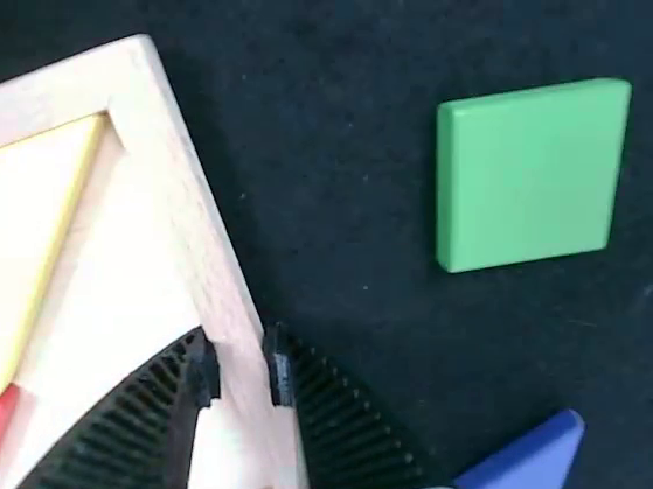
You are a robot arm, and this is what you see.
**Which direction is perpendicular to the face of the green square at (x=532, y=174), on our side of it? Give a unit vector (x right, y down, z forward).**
[0.13, 0.36, -0.92]

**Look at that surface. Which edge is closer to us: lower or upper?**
upper

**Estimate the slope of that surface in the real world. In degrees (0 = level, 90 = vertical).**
2°

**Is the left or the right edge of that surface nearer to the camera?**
left

